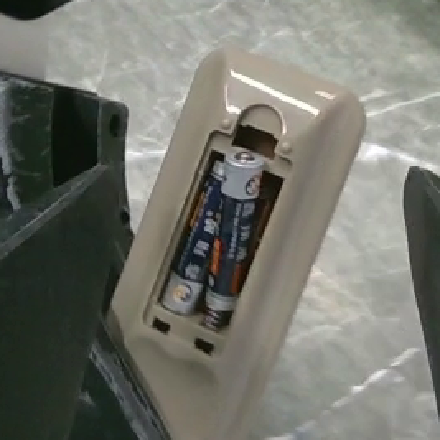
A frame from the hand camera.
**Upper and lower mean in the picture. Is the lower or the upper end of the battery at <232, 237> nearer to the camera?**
the upper end

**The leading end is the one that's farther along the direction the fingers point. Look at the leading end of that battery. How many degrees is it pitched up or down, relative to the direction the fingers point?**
45° up

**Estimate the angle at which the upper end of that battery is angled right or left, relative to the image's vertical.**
10° right

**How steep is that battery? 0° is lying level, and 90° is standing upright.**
32°

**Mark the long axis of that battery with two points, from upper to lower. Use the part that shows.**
<248, 149> and <217, 329>

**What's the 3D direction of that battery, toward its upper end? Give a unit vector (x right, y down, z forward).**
x=0.16, y=-0.95, z=-0.27

